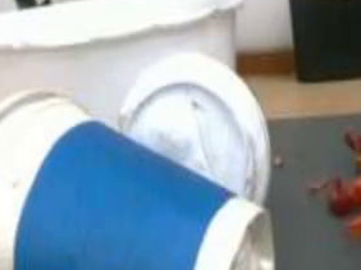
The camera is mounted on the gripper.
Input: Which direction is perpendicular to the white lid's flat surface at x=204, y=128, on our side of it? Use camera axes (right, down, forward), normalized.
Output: (-0.16, -0.03, -0.99)
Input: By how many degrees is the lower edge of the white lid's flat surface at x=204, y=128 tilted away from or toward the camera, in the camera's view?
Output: 2° toward.
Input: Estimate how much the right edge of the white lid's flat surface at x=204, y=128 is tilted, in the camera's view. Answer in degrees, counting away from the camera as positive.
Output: -7
